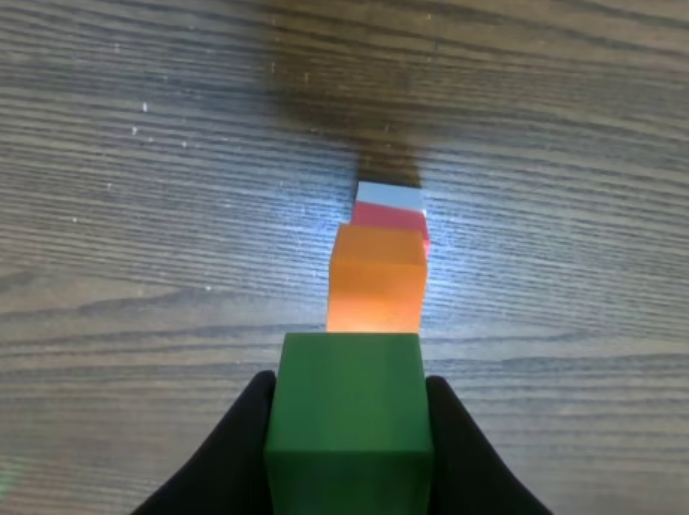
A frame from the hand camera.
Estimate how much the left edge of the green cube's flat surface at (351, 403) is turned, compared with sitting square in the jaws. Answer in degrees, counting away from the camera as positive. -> 1
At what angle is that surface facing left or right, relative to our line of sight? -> 1 degree left
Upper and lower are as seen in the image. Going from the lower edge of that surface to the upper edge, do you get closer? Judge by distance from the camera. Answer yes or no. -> No
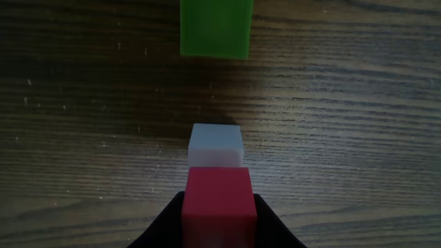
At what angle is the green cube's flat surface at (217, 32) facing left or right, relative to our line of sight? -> 1 degree right
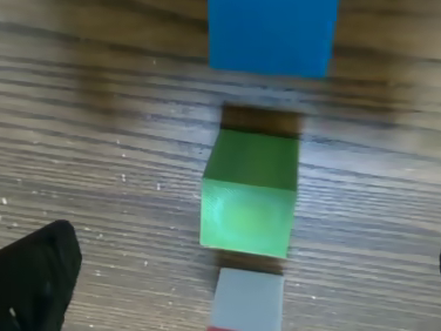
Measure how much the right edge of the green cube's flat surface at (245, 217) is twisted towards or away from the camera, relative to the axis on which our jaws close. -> 5 degrees towards
